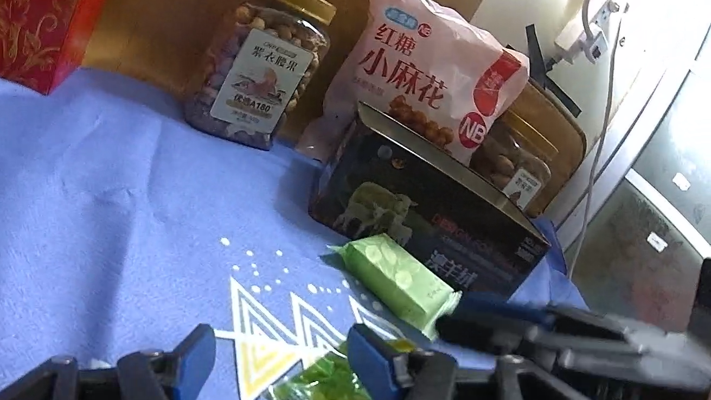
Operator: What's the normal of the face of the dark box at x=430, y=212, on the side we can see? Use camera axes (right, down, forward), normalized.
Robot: (0.04, 0.37, -0.93)
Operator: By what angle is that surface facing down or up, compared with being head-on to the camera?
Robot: 24° down
